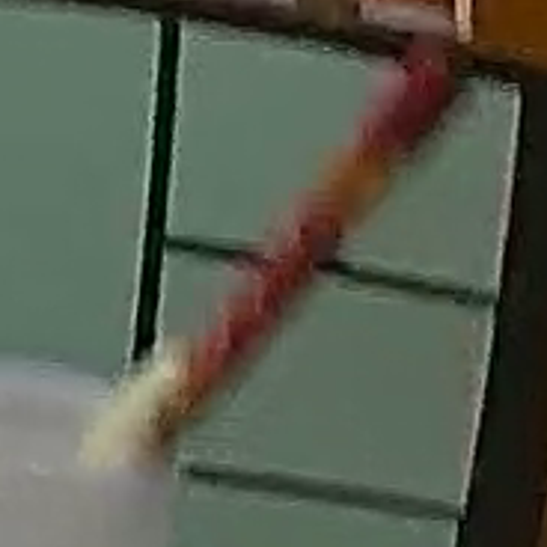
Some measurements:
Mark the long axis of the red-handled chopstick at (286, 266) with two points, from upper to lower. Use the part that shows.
(459, 54) and (108, 478)
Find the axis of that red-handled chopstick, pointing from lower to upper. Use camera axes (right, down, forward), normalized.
[0.63, -0.74, -0.24]
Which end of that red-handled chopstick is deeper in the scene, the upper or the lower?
the lower end
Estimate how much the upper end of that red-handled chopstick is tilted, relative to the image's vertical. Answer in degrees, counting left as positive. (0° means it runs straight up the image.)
-40
